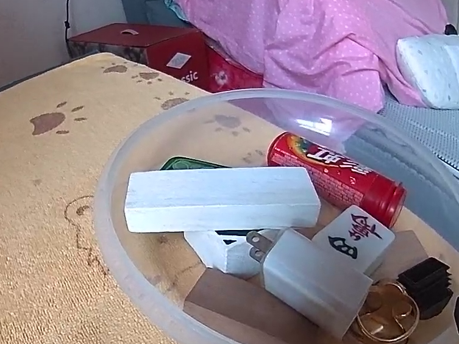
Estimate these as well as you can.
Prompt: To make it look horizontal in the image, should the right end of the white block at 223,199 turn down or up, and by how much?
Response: Turn it down by 1°

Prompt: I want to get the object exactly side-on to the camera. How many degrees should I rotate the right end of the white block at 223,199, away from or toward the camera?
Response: Turn it toward the camera by 3°

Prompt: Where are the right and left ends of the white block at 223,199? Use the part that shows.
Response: 320,199 and 124,202

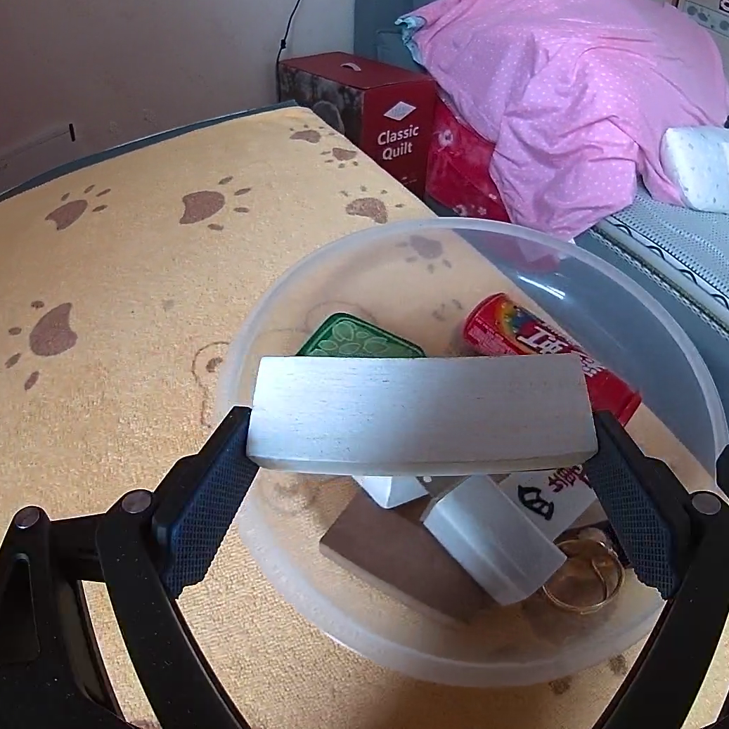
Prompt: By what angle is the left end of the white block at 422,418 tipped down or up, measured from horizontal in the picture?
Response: 0°

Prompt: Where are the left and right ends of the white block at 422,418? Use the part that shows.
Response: 248,411 and 596,410

